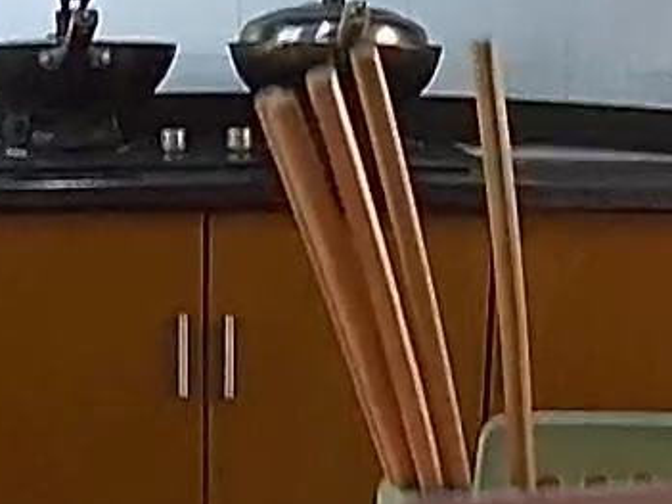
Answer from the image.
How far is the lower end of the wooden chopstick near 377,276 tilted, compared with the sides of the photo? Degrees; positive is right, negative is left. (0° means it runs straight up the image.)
15

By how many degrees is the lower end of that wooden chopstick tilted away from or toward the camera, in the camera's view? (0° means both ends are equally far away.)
away from the camera by 31 deg

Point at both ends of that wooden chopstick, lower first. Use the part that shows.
431,487 and 318,67

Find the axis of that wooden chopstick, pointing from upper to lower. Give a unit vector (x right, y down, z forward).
(0.24, 0.84, 0.48)

